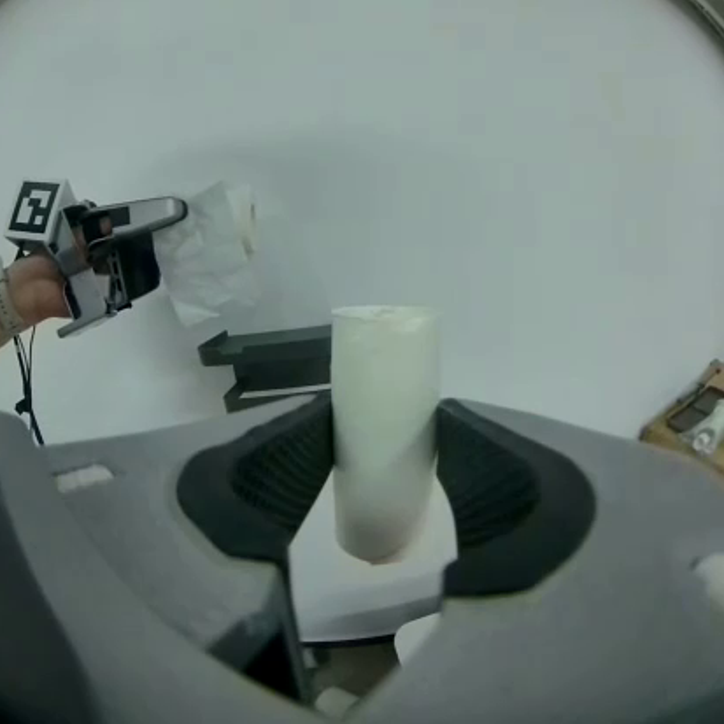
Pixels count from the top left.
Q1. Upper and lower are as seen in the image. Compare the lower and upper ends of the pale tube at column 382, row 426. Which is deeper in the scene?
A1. Lower.

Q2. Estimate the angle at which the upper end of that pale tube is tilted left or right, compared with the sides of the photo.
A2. 2° left.

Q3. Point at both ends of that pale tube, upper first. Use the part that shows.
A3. column 379, row 307 and column 386, row 561

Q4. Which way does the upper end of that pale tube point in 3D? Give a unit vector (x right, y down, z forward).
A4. [-0.05, -0.91, -0.42]

